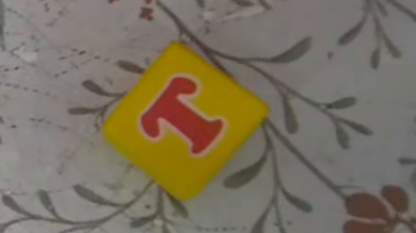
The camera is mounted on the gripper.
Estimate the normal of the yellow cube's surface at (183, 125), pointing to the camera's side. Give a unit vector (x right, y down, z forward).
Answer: [0.13, -0.16, -0.98]
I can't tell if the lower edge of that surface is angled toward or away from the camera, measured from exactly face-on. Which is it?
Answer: Toward.
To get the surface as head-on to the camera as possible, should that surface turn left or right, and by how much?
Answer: Turn it left by 6 degrees.
